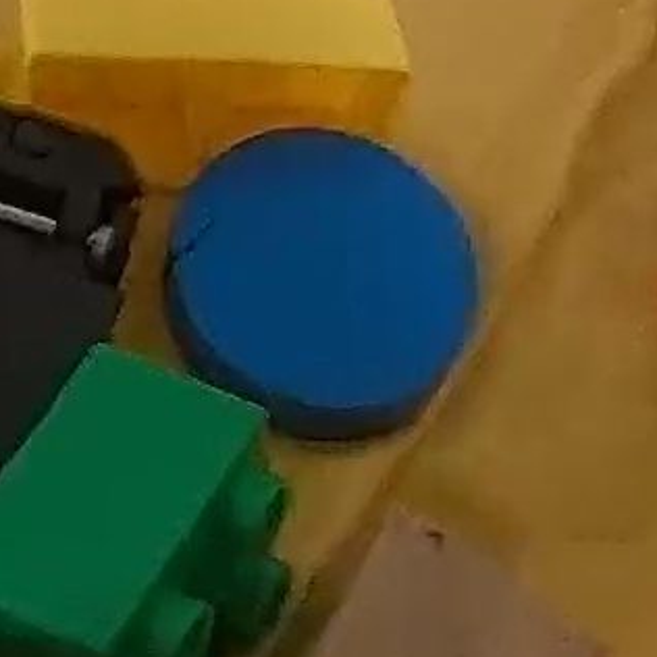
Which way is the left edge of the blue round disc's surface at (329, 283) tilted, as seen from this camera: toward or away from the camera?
Toward

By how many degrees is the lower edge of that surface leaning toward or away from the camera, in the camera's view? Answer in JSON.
{"direction": "toward", "degrees": 32}

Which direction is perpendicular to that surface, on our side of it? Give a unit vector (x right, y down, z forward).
x=0.25, y=-0.49, z=-0.84

